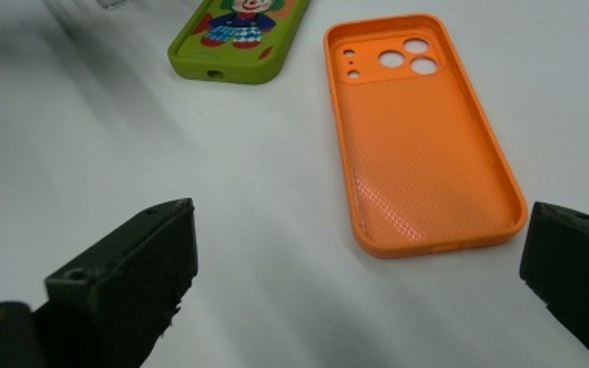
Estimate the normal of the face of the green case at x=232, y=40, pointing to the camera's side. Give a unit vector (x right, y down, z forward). [-0.16, -0.54, -0.83]
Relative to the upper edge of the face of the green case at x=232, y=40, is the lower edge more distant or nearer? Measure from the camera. nearer
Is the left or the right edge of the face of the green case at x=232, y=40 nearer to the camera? right
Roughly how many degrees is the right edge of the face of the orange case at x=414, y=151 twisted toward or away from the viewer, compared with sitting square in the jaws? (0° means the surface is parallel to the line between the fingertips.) toward by 6°
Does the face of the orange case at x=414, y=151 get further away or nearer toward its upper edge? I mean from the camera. further away
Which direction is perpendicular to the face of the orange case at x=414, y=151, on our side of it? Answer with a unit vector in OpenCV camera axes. [-0.18, -0.52, -0.84]
